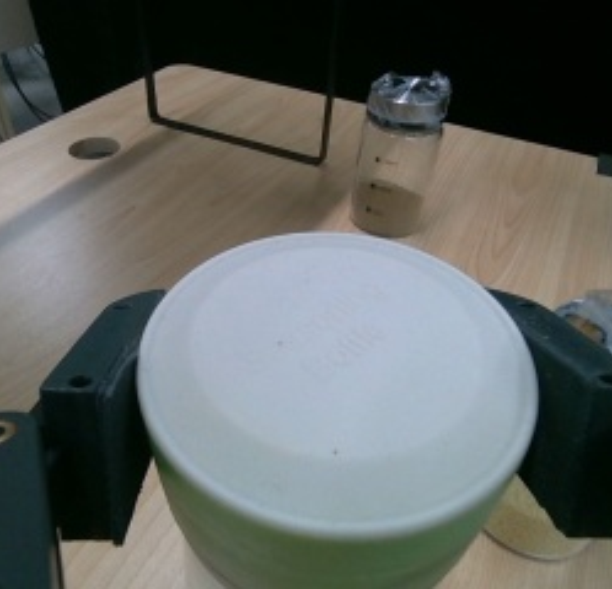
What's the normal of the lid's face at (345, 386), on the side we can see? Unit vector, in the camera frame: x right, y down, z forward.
[0.06, -0.71, -0.70]

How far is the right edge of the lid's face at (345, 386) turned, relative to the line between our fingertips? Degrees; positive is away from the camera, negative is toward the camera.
0

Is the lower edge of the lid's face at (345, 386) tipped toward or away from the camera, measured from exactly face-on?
toward

